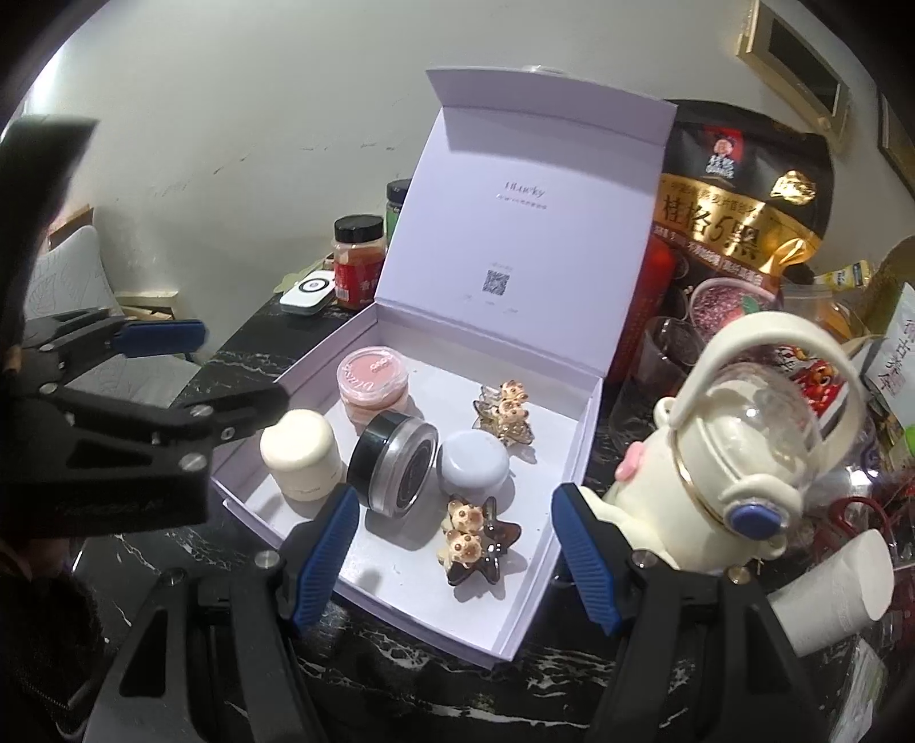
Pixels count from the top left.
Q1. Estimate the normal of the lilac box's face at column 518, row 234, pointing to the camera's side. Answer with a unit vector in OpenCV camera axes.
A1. (-0.34, 0.08, -0.94)

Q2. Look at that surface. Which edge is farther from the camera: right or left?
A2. The left edge.

